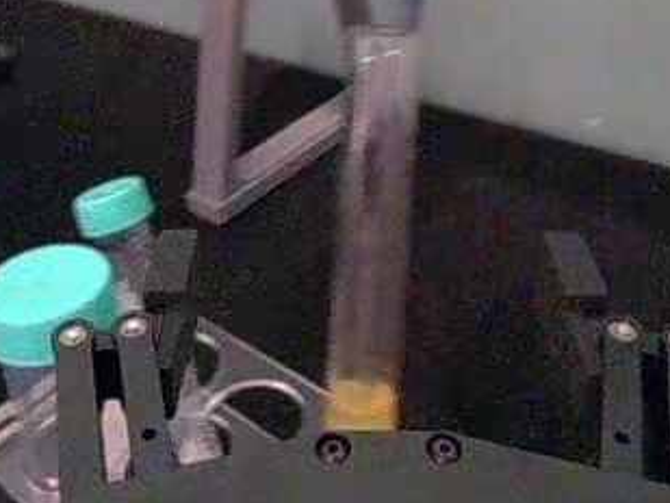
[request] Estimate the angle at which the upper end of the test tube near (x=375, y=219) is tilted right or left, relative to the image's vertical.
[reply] 4° right
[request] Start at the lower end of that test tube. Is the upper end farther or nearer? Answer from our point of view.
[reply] nearer
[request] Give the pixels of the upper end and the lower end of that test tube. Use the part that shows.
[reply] (x=388, y=29) and (x=360, y=431)
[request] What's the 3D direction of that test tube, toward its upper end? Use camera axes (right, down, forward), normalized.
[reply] [0.06, -0.91, -0.40]
